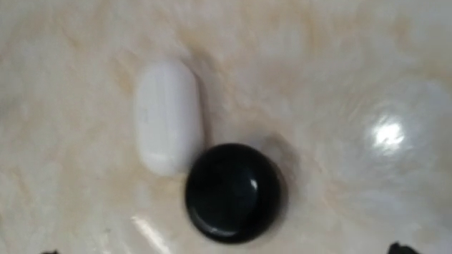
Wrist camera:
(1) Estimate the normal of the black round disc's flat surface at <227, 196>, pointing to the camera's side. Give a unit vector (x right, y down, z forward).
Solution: [-0.43, -0.17, -0.89]
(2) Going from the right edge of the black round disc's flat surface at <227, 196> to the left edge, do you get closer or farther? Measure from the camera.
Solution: Farther
